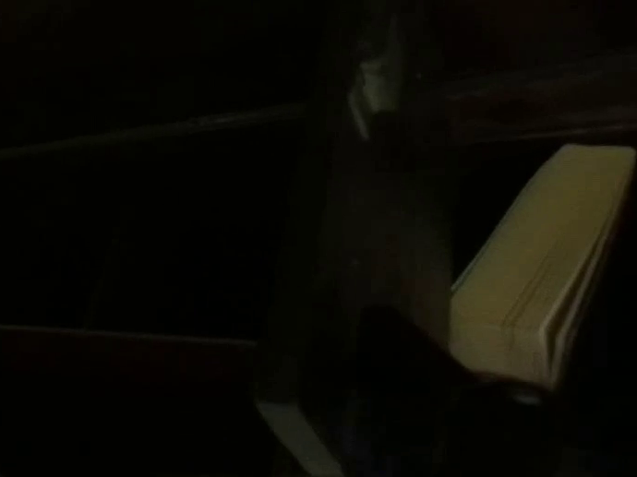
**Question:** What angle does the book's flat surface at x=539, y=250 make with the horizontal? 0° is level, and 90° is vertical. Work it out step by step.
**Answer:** Normal (right, down, forward): x=-0.08, y=-0.60, z=-0.80
Up: x=-0.13, y=0.79, z=-0.59
Result: 89°

